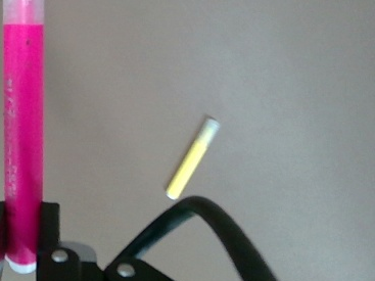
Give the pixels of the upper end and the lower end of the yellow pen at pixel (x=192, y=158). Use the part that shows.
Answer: (x=214, y=119) and (x=169, y=197)
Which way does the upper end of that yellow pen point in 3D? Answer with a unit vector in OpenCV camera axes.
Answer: (0.43, -0.79, -0.43)
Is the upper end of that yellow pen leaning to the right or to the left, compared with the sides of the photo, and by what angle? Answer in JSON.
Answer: {"direction": "right", "degrees": 30}
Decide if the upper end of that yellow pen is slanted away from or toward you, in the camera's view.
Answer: Toward.
